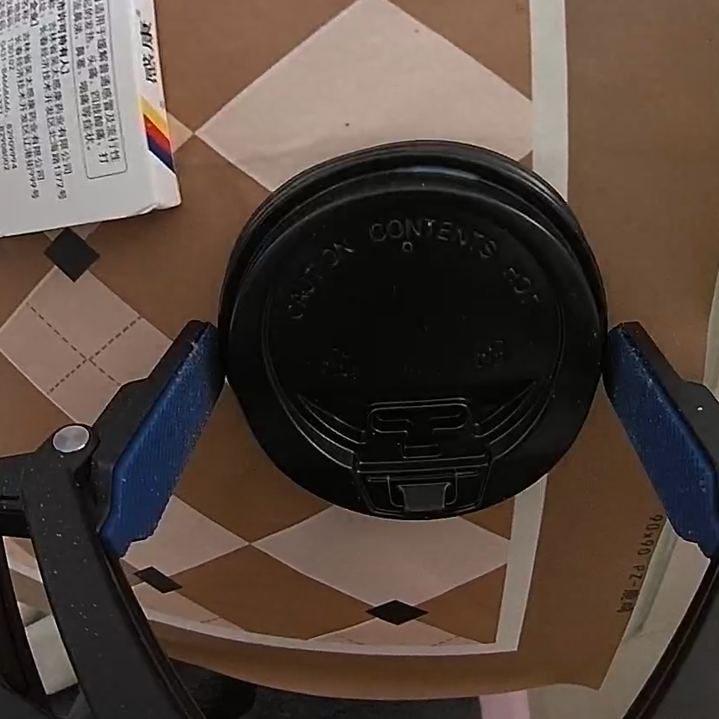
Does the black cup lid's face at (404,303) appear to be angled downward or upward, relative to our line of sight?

downward

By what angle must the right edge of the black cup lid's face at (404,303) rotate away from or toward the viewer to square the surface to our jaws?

turn it toward the viewer by 1 deg

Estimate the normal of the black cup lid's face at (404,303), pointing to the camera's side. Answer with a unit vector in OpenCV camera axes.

x=-0.07, y=0.44, z=-0.89

